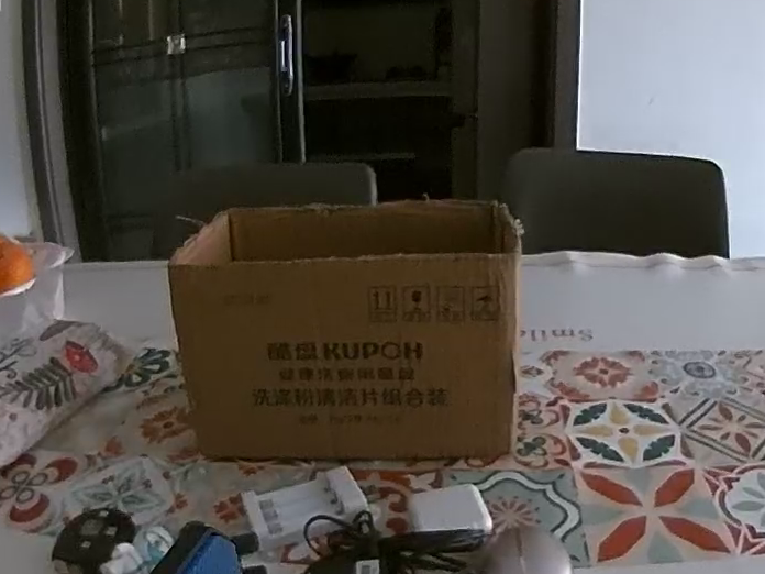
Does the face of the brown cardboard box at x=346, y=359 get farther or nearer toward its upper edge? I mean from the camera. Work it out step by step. Normal (right, down, forward): [-0.08, 0.37, -0.92]
Result: nearer
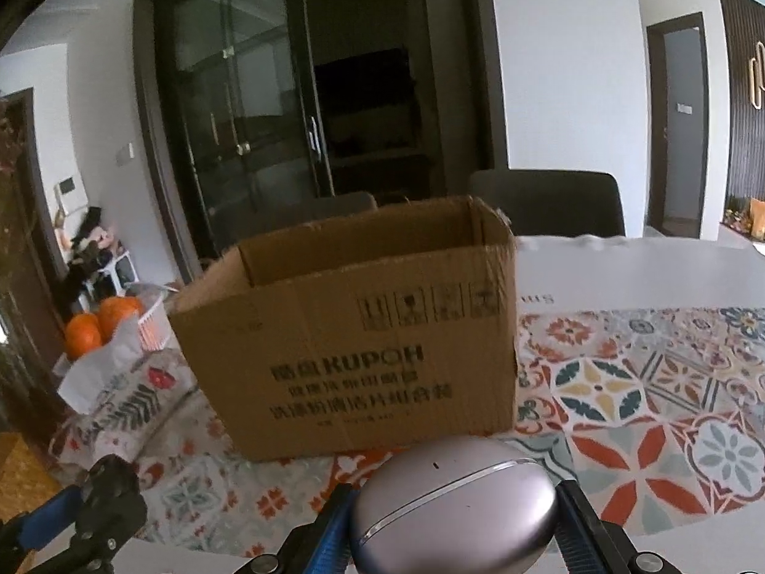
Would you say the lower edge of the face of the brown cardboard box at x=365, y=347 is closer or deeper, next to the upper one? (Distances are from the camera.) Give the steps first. Normal (right, down, forward): [-0.06, 0.42, -0.90]
Result: deeper
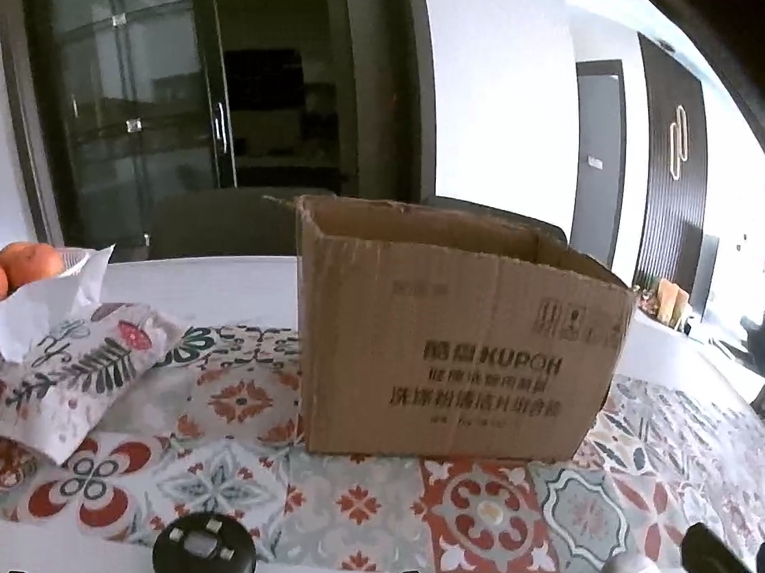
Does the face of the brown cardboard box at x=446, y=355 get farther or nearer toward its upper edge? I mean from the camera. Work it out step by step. Normal (right, down, forward): [0.18, 0.36, -0.92]
Result: nearer
